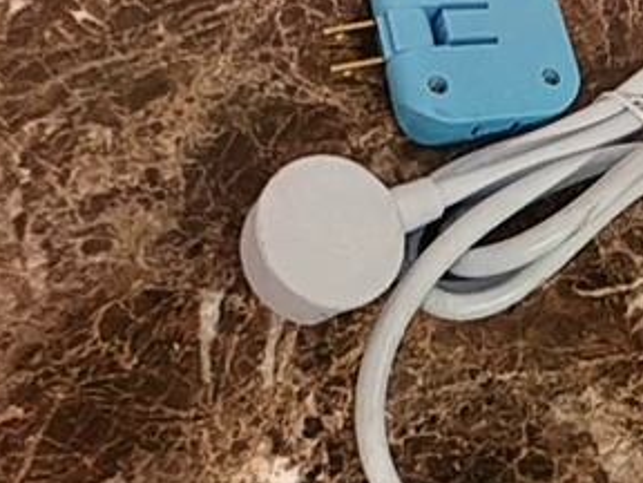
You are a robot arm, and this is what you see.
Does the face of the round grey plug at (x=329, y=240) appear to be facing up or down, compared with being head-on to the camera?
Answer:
Up.
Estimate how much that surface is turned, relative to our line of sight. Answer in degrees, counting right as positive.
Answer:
21
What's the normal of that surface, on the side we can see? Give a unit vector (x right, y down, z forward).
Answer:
[0.33, -0.33, -0.88]
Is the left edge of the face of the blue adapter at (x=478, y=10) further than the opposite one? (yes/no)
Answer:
No.
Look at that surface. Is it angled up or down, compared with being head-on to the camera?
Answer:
Up.
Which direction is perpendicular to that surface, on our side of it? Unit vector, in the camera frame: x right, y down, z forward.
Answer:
[0.13, -0.32, -0.94]
